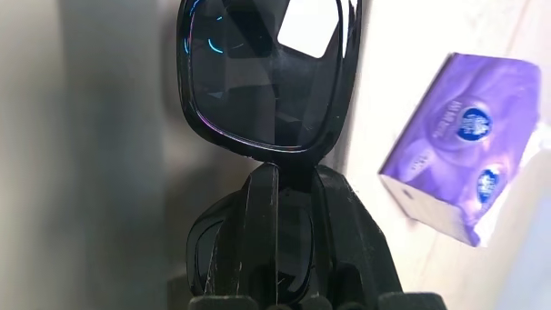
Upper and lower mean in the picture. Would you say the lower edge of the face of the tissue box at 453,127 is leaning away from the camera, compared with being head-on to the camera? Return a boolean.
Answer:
false
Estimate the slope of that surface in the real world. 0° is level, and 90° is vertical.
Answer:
89 deg
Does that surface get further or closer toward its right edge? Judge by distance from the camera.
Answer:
closer
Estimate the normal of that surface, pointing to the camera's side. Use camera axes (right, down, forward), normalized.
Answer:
x=-0.49, y=-0.44, z=-0.75
